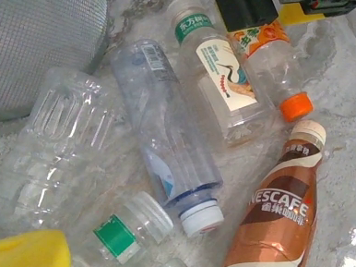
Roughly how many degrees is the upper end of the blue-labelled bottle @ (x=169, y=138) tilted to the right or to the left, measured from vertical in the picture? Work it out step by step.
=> Ends: upper (x=133, y=43); lower (x=205, y=232)
Result: To the left by 21°
